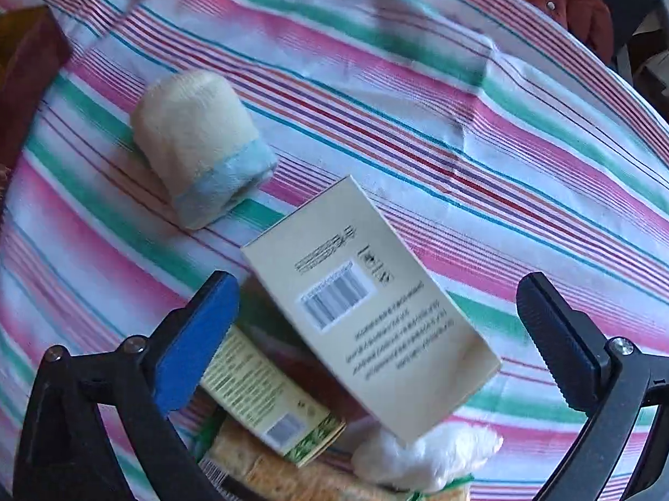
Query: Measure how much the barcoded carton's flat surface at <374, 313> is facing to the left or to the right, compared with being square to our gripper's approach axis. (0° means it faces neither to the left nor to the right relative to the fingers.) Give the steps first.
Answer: Normal (right, down, forward): (0.03, -0.12, -0.99)
Fingers: (0.12, -0.46, 0.88)
Result: 11° to the right.
